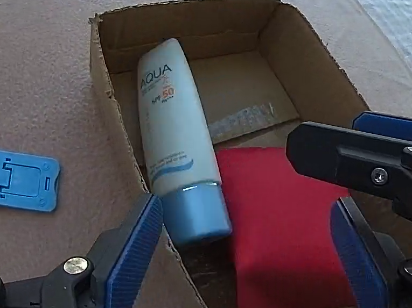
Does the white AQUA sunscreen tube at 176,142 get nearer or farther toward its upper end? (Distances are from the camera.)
Farther

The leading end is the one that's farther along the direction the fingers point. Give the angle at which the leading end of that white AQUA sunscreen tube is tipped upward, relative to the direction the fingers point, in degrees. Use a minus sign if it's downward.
45

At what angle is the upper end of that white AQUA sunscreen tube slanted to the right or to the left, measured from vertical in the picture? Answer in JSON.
{"direction": "left", "degrees": 13}

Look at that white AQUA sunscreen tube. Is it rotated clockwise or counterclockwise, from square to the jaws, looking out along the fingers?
CCW

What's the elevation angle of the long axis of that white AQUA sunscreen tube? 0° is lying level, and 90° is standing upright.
2°

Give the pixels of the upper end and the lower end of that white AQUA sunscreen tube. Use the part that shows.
155,41 and 201,242

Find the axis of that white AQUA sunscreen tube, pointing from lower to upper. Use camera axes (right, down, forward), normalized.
(-0.24, -0.89, 0.39)

